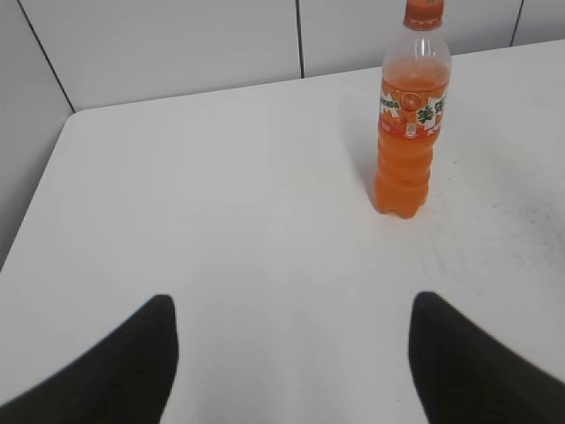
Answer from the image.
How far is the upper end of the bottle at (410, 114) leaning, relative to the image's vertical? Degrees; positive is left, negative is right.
-8
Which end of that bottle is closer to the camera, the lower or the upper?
The upper end
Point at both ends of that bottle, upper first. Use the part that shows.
(427, 0) and (396, 217)
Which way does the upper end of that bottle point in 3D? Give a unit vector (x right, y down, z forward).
[-0.08, -0.70, -0.71]
